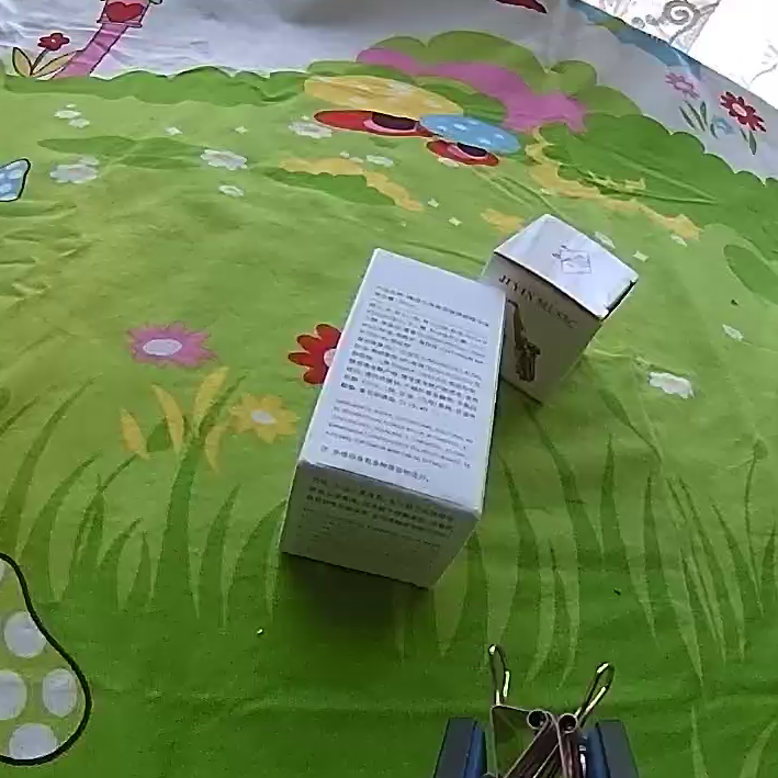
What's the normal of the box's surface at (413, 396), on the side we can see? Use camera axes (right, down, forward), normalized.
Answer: [0.26, -0.66, -0.71]
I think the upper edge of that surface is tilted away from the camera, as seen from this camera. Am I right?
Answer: yep
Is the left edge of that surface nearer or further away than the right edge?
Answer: nearer
